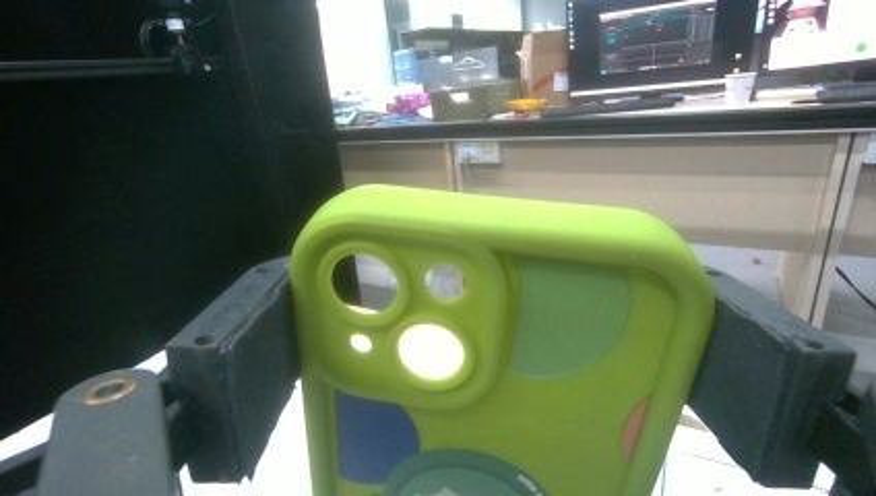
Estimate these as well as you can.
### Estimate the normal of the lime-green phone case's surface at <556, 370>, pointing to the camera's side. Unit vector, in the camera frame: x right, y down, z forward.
(-0.14, 0.37, -0.92)

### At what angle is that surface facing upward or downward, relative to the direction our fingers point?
Down by 5°.

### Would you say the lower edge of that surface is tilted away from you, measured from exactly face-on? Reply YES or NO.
YES

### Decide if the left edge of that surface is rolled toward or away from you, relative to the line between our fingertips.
Away.

